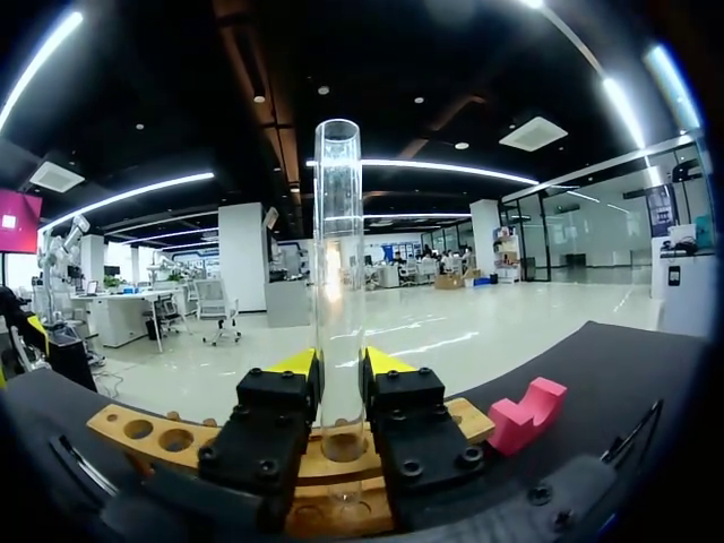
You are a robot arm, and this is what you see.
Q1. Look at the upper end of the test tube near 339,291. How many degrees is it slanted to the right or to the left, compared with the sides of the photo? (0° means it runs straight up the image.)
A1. To the left by 1 degree.

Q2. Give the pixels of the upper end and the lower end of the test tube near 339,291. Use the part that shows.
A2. 336,119 and 345,461

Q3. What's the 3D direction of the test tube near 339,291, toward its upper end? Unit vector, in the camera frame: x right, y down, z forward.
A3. [-0.03, -1.00, 0.03]

